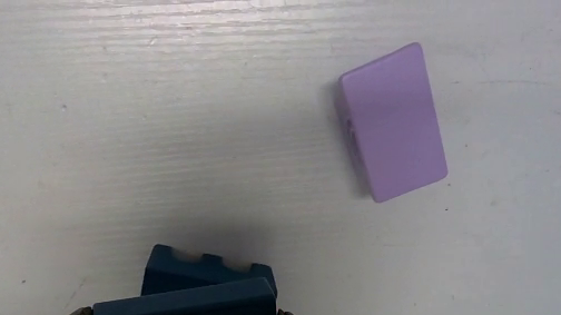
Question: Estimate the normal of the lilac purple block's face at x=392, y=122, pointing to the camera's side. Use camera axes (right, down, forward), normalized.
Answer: (0.11, 0.18, -0.98)

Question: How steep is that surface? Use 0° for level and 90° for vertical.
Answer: 1 degree

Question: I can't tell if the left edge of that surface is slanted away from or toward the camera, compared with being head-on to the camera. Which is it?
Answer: Toward

